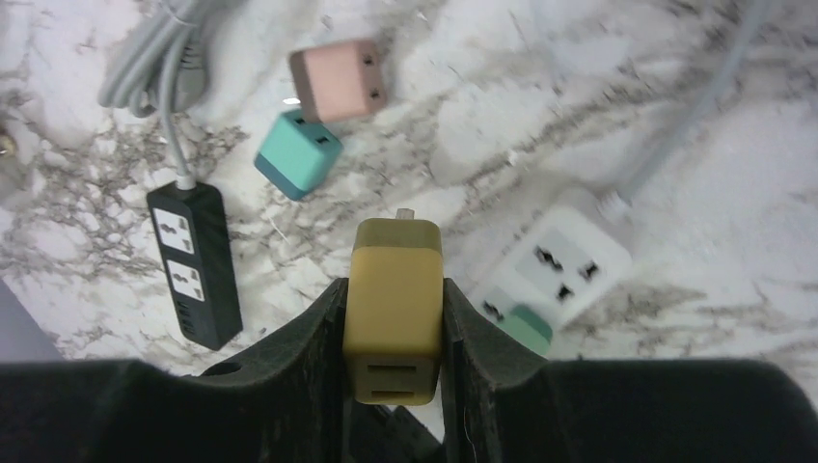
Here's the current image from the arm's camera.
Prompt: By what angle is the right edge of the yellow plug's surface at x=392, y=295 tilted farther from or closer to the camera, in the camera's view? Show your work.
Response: Normal (right, down, forward): [0.01, -0.58, -0.82]
Result: Closer by 2 degrees.

